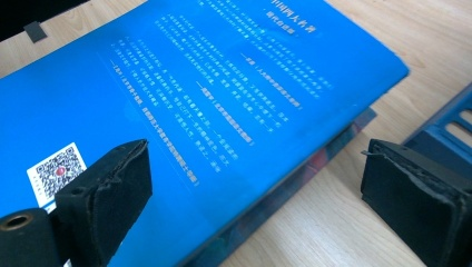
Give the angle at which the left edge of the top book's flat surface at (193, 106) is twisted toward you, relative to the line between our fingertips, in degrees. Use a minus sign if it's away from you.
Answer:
-4
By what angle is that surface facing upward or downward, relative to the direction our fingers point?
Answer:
43 deg up.
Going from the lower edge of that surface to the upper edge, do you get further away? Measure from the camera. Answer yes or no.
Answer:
Yes.
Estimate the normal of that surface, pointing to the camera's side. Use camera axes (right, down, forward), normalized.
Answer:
[-0.06, -0.42, -0.91]
